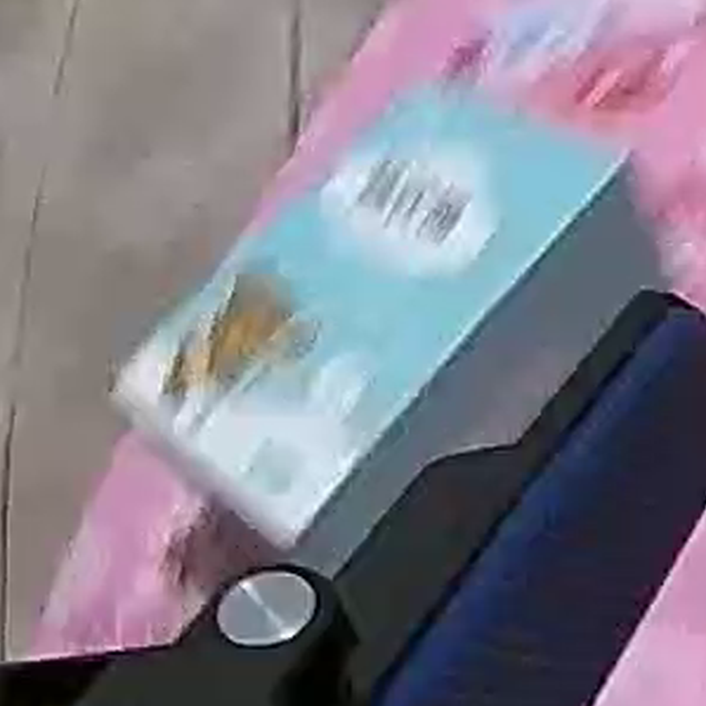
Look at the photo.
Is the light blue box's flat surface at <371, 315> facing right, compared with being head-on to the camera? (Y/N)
N
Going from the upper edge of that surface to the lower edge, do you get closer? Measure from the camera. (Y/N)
Y
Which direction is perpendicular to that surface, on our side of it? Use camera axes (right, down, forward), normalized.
(-0.42, -0.63, -0.65)
